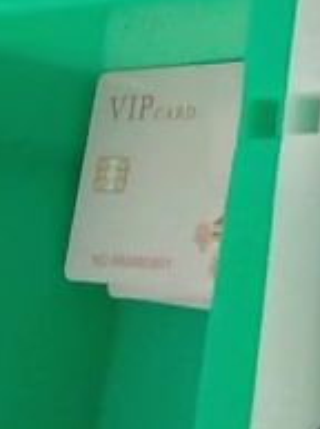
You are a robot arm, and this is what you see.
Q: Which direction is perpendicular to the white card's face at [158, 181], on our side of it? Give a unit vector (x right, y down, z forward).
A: (-0.67, -0.07, -0.74)
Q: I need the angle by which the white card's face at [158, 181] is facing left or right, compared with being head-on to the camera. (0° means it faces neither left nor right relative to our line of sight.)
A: left by 43°
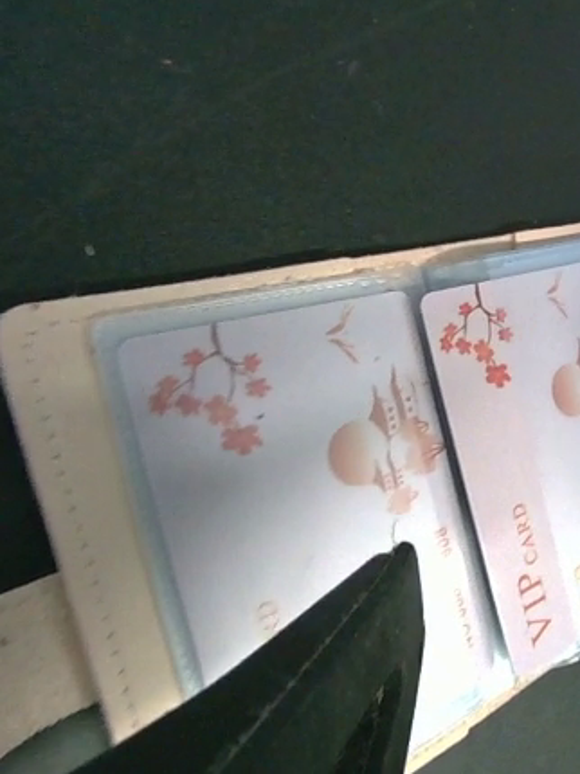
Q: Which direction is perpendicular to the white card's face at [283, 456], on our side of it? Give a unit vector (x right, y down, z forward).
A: (0.28, -0.08, -0.96)
